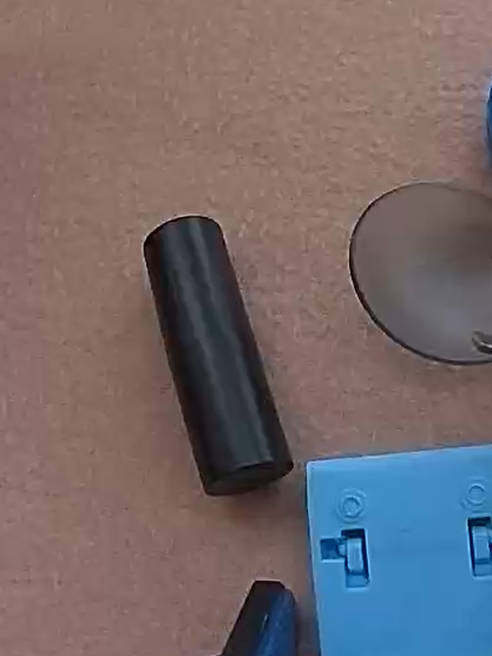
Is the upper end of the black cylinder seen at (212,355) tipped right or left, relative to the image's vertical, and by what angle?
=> 15° left.
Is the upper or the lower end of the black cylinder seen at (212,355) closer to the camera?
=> Lower.
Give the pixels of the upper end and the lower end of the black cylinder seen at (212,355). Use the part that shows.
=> (177,216) and (251,493)
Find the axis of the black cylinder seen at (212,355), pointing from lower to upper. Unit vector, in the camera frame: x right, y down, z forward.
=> [-0.26, -0.87, 0.41]
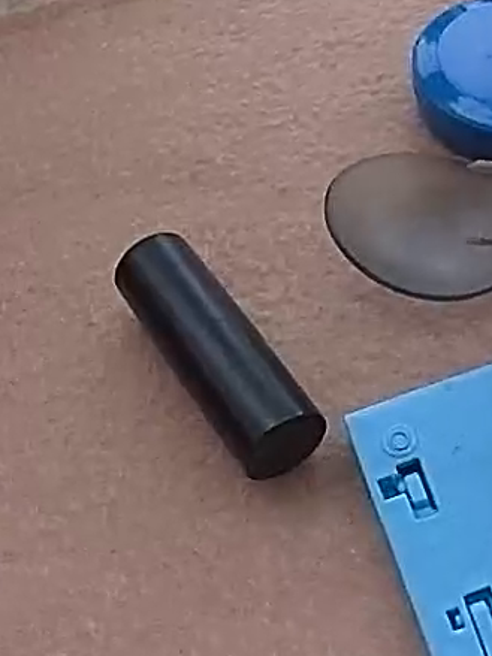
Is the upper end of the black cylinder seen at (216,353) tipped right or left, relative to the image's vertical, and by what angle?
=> 35° left.
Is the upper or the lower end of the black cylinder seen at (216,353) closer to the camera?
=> Lower.
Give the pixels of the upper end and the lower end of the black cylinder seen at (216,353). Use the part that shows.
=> (137,241) and (294,466)
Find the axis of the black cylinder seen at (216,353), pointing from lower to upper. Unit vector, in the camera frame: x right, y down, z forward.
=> [-0.49, -0.67, 0.55]
